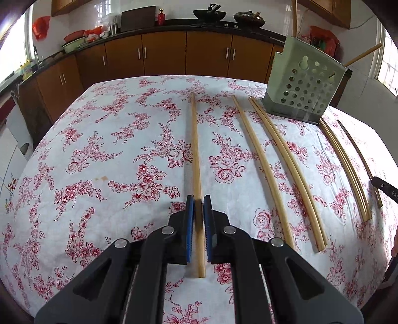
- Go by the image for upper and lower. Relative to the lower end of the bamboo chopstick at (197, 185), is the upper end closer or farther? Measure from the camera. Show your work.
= Ends: upper (193, 92); lower (201, 277)
Axis, lower to upper (right, down, forward): [-0.05, -0.77, 0.64]
Result: Farther.
